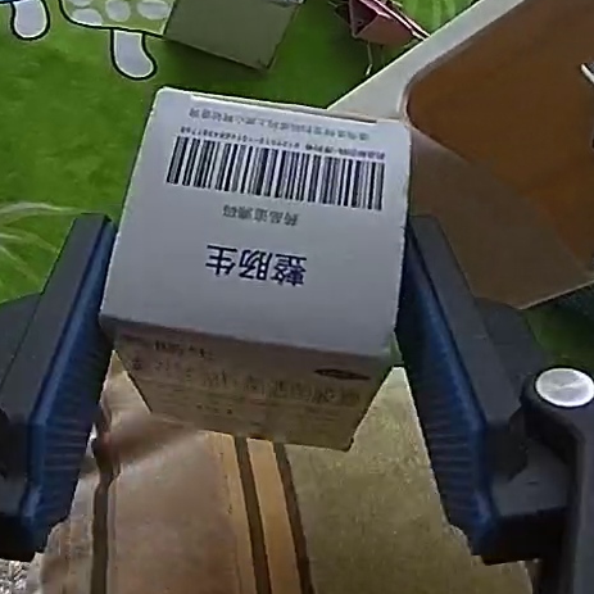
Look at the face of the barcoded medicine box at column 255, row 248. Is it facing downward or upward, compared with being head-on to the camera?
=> upward
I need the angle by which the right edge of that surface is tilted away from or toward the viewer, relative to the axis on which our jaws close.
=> 0°
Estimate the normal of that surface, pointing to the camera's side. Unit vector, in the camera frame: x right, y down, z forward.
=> [0.06, -0.23, -0.97]
